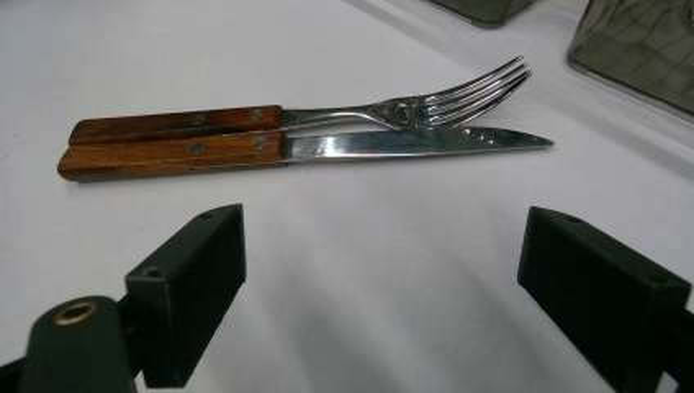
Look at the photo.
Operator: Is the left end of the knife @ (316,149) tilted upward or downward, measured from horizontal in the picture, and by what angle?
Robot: 3 degrees downward
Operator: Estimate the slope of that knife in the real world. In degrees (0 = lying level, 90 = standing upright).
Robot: 3 degrees
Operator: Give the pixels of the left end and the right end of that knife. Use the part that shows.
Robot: (56,164) and (552,136)
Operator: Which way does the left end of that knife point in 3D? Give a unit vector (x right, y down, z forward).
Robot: x=-1.00, y=0.05, z=0.02
